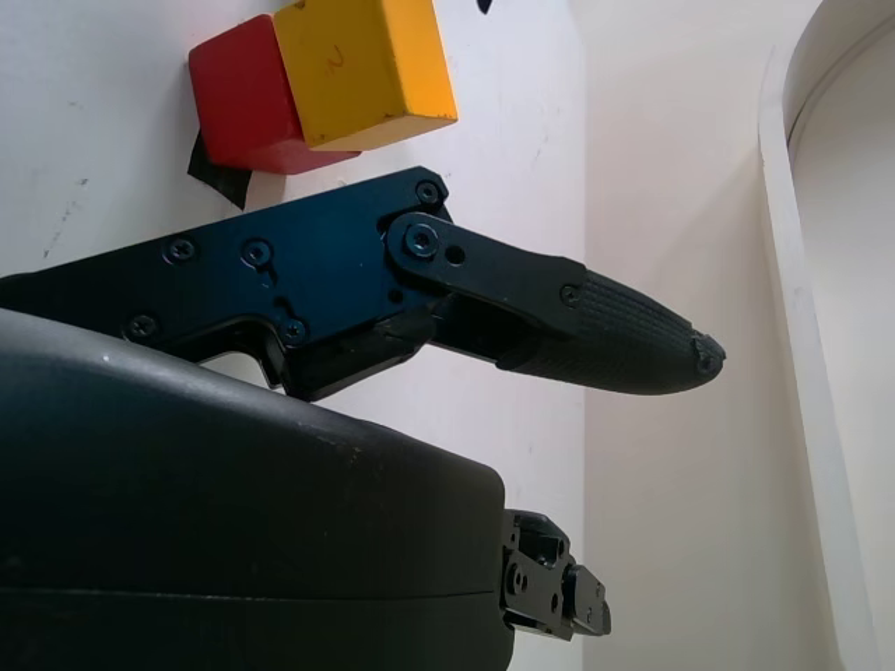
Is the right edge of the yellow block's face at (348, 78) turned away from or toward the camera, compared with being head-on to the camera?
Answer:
toward
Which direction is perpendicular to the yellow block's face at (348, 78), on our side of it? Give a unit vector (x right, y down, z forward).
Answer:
(-0.46, 0.29, -0.84)
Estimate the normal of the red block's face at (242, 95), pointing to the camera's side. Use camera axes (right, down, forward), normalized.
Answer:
(-0.43, 0.18, -0.89)
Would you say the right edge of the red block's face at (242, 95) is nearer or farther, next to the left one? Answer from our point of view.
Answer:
nearer
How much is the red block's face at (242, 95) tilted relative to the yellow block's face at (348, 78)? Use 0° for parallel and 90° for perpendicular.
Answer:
7 deg
